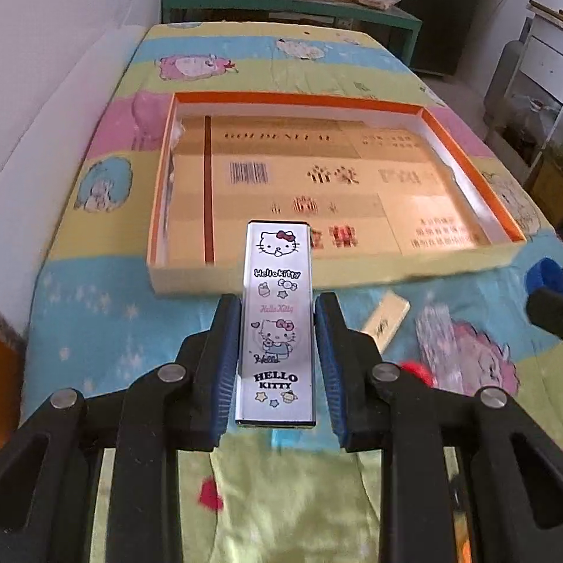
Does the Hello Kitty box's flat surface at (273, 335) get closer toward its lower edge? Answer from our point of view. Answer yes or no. Yes.
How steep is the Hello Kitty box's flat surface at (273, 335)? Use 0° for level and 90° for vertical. 9°.
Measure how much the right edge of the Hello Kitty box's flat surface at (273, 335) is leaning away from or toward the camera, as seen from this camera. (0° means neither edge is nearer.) 4° away.
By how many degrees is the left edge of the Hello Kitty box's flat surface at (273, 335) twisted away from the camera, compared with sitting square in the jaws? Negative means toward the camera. -4
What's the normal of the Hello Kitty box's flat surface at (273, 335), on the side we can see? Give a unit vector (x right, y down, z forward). [0.09, -0.44, -0.89]
